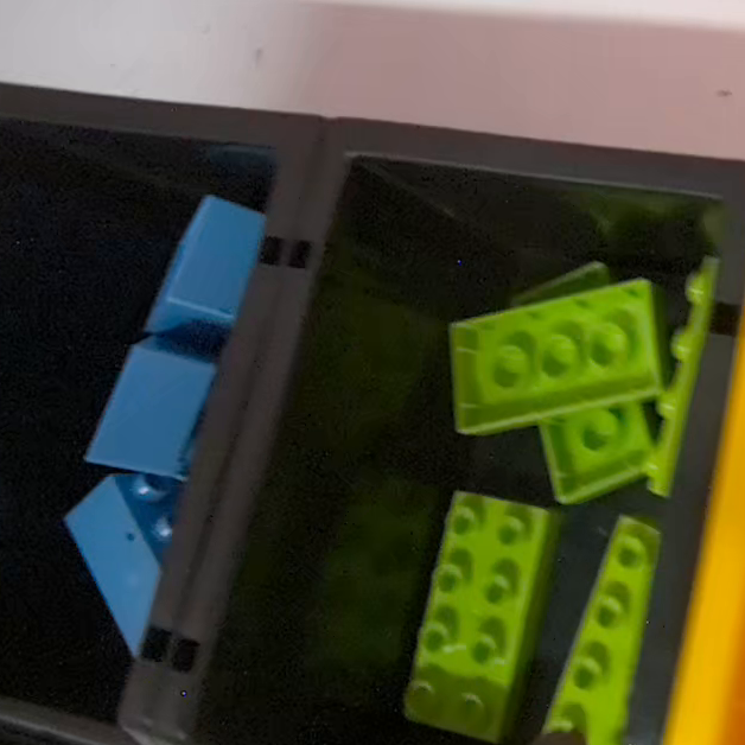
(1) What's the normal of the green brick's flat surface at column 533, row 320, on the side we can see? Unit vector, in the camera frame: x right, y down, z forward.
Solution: [-0.66, 0.03, -0.75]
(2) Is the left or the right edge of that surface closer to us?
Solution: The right edge.
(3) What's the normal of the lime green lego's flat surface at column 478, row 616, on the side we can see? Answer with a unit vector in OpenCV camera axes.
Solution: [-0.61, -0.14, -0.78]
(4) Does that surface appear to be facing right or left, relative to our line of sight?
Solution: Left.
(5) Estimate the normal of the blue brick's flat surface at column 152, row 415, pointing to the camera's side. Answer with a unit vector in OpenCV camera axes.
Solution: [0.07, 0.11, -0.99]
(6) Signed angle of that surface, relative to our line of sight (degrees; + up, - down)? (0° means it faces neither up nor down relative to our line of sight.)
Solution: -8
